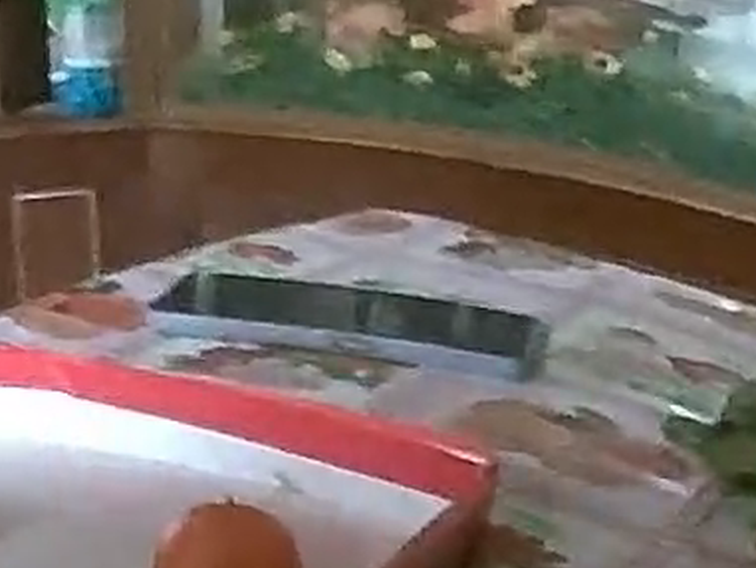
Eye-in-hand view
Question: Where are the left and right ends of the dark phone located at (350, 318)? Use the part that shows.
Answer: (154, 296) and (545, 353)

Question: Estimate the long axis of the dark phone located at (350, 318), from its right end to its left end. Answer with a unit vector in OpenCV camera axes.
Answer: x=-0.97, y=-0.14, z=0.19

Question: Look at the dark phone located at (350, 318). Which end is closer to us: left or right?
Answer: Right

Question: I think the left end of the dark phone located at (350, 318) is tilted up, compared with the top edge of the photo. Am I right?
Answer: Yes

